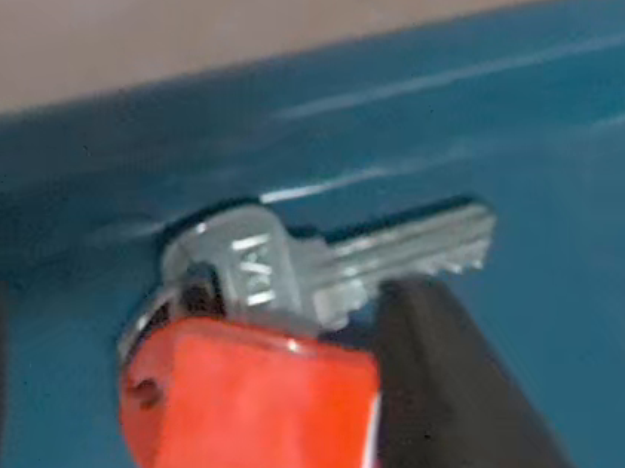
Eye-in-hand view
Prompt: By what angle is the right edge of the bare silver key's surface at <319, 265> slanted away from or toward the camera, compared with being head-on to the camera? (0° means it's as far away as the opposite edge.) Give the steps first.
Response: Normal (right, down, forward): x=0.33, y=0.12, z=-0.94
Result: 20° away

